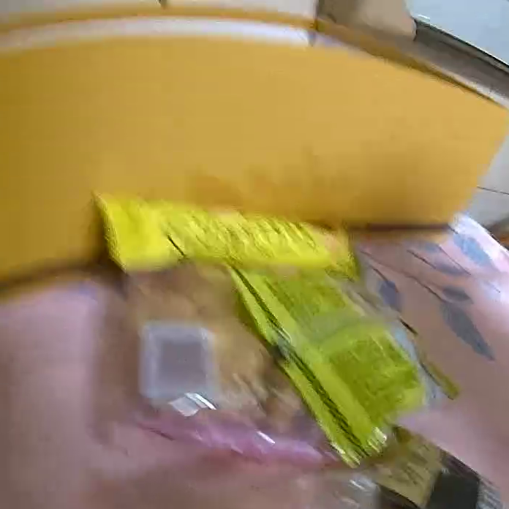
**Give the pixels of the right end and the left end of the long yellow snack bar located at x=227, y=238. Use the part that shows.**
x=358, y=257 and x=95, y=233

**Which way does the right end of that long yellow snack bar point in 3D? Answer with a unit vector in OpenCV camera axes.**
[0.83, 0.08, 0.56]

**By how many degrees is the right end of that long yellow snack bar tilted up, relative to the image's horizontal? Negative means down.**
-5

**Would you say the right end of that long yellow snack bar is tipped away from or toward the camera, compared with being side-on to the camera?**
away

